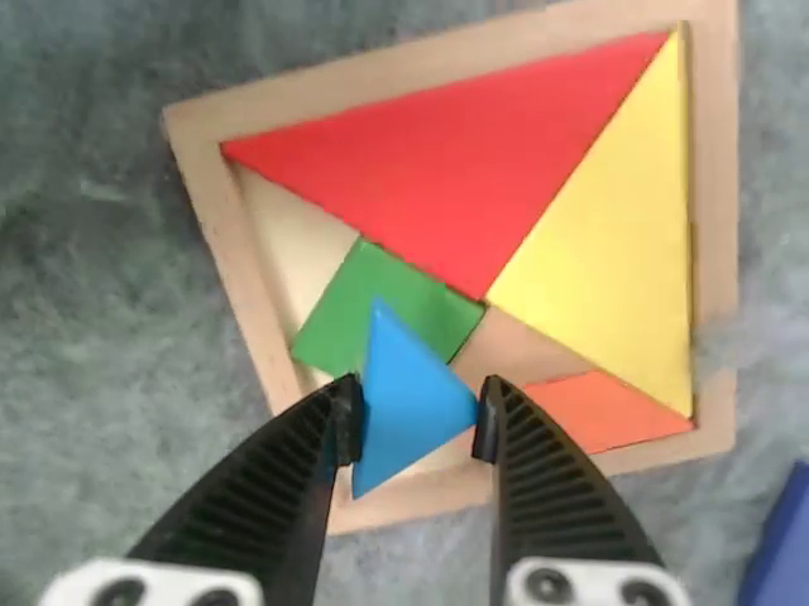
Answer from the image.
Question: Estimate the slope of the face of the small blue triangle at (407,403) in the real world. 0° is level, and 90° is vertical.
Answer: 21 degrees

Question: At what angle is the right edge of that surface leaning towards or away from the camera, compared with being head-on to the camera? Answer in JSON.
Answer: {"direction": "towards", "degrees": 1}

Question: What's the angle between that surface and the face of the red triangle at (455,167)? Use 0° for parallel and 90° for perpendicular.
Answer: 20 degrees

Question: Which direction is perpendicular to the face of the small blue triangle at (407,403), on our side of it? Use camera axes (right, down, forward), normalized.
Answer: [-0.02, 0.03, -1.00]

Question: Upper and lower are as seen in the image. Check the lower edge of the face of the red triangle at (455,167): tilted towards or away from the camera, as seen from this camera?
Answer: away

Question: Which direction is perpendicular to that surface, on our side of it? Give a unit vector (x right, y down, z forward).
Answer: [0.03, 0.37, -0.93]

